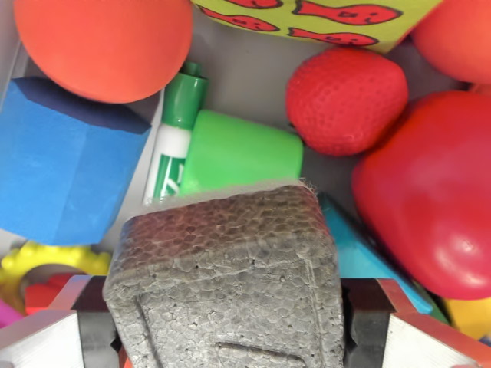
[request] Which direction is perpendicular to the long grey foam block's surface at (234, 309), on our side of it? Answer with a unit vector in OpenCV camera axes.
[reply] (0.02, 0.40, -0.91)
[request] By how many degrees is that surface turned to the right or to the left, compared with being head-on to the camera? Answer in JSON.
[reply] {"direction": "none", "degrees": 0}
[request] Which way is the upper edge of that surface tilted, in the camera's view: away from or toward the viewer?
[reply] Toward.
